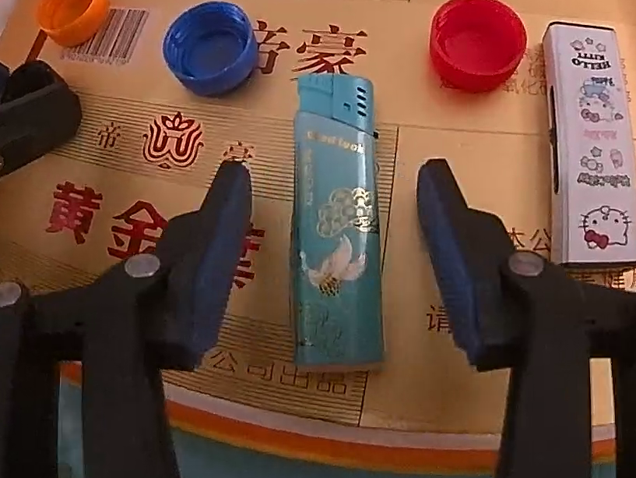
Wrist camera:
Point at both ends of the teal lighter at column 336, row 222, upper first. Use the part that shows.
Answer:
column 335, row 74 and column 338, row 369
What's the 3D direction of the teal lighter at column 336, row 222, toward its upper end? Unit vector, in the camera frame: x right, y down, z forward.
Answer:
x=0.01, y=-0.98, z=0.21
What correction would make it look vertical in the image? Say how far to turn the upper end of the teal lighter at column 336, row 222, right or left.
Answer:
Turn it 1 deg right
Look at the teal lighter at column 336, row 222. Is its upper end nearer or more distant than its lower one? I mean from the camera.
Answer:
More distant
